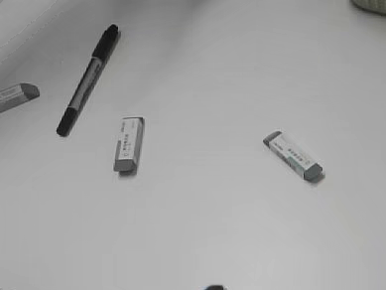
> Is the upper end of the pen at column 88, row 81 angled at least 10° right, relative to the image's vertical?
yes
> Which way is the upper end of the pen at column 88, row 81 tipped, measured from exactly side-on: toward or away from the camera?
away
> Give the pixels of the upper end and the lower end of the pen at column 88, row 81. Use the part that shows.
column 116, row 25 and column 60, row 135
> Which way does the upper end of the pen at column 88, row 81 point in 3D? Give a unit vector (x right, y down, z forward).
[0.28, -0.80, 0.53]
